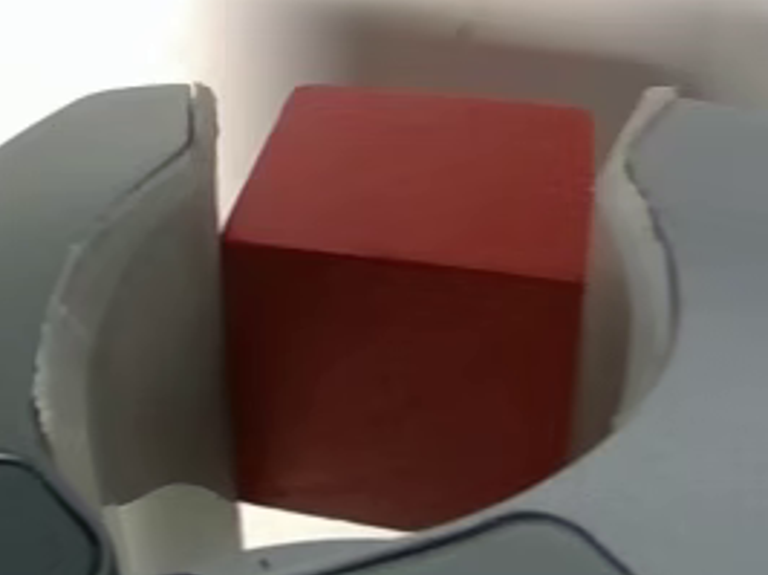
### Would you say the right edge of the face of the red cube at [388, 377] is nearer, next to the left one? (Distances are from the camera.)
yes

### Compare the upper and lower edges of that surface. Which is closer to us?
upper

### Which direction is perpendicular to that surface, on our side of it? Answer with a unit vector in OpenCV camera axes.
[-0.14, 0.50, -0.86]

